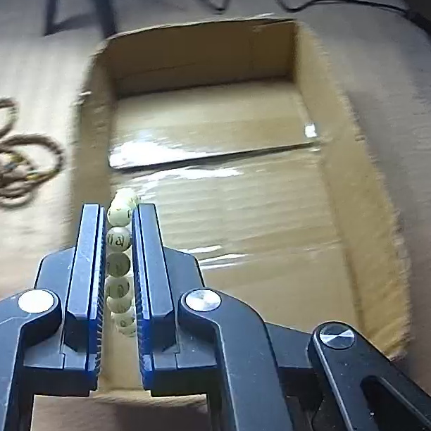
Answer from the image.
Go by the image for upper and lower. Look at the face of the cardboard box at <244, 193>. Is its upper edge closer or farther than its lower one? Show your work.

Normal (right, down, forward): [-0.02, -0.46, -0.89]
Result: Farther

